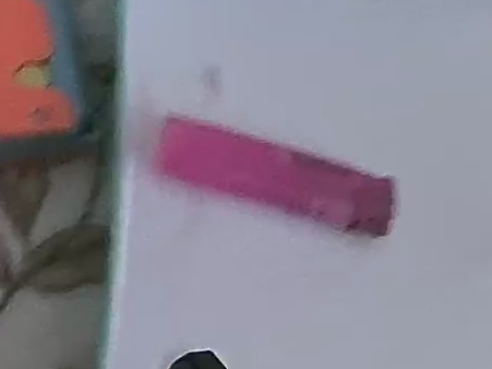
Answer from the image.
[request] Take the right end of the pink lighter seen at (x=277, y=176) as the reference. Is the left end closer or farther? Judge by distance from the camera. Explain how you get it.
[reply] Ends: left (x=158, y=137); right (x=393, y=217)
Axis, right to left (right, down, forward): [-0.94, -0.30, -0.17]
Result: closer
